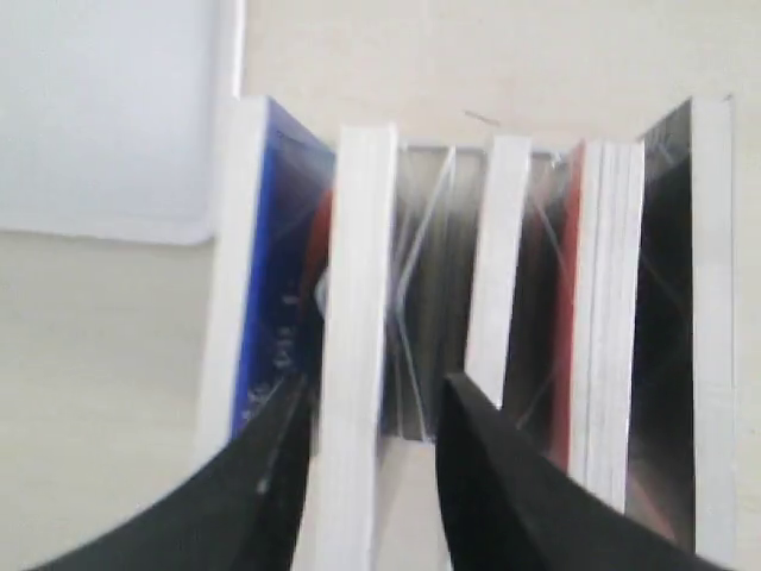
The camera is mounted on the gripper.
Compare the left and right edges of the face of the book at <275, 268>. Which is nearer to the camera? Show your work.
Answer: Normal (right, down, forward): x=0.96, y=0.13, z=-0.23
Result: Left
